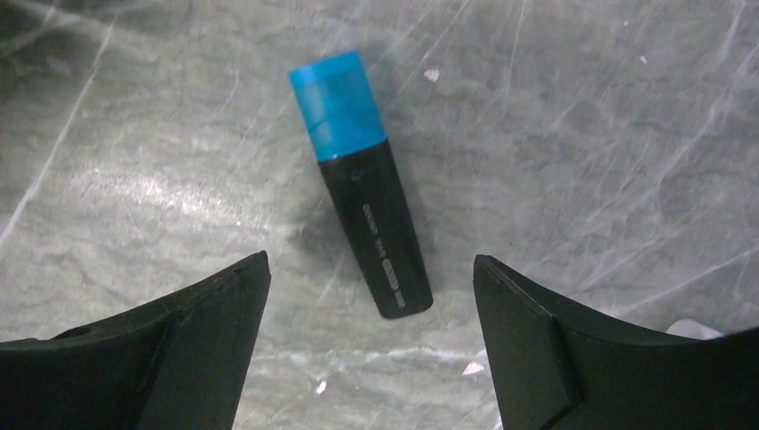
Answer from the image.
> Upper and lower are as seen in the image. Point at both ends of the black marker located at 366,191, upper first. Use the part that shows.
323,60 and 407,316
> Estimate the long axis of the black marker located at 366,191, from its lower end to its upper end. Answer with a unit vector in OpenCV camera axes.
x=-0.29, y=-0.89, z=-0.34
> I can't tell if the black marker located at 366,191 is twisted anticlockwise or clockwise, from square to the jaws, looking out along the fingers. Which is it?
Anticlockwise
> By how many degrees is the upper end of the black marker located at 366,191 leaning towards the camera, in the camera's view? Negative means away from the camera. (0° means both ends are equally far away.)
18
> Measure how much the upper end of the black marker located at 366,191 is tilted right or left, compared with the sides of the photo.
18° left
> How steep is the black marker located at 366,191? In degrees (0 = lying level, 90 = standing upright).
2°
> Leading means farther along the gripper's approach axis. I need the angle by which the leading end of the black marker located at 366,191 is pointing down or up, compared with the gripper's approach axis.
61° up
